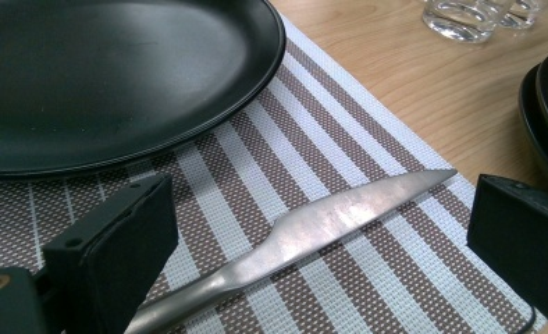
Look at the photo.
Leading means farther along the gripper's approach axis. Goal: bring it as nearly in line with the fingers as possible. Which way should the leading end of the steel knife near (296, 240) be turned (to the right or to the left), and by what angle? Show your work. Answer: Ends: right (448, 159); left (126, 330)
Axis, left to right (right, down, forward): (0.88, -0.36, 0.32)
Fingers: (0.06, -0.30, 0.95)
Result: turn it 61° left
